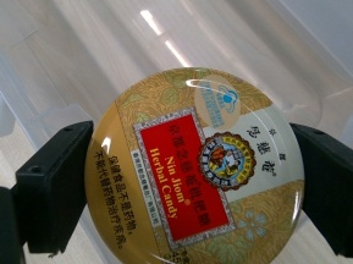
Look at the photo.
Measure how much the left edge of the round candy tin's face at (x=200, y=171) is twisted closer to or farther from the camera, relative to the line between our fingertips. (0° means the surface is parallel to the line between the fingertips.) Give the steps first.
Normal (right, down, forward): x=0.02, y=-0.10, z=-1.00
Line between the fingertips: x=1.00, y=0.00, z=0.06
Result: farther from the camera by 3 degrees
